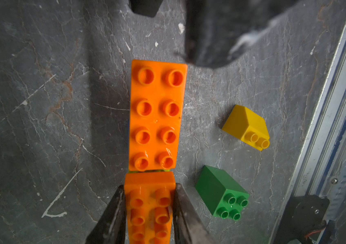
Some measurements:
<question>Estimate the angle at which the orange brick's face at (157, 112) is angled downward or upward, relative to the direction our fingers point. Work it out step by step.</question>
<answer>Normal (right, down, forward): x=0.26, y=0.27, z=-0.93
Fingers: x=-0.15, y=-0.48, z=0.86
Result: 13° up.</answer>
